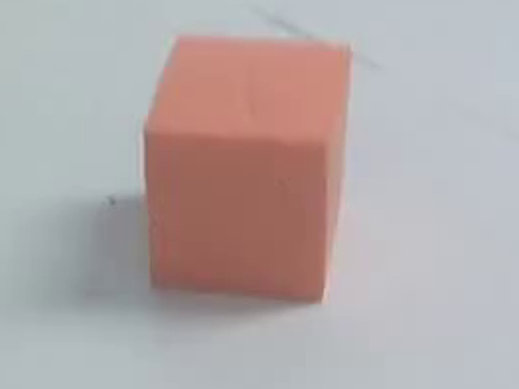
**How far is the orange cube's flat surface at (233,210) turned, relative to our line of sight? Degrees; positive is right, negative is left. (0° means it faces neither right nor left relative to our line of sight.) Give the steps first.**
Normal (right, down, forward): (-0.14, 0.52, -0.84)
Result: -10

